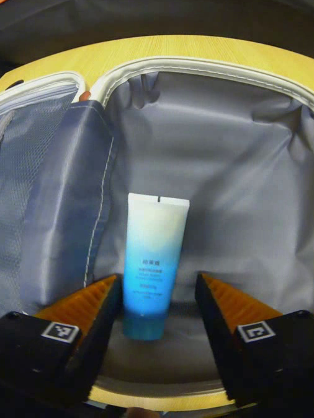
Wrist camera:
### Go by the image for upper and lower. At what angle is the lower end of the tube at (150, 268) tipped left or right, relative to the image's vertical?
Left by 7°

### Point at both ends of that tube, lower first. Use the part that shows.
(141, 340) and (159, 195)

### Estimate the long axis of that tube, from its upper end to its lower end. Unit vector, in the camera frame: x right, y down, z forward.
x=-0.11, y=0.99, z=0.03

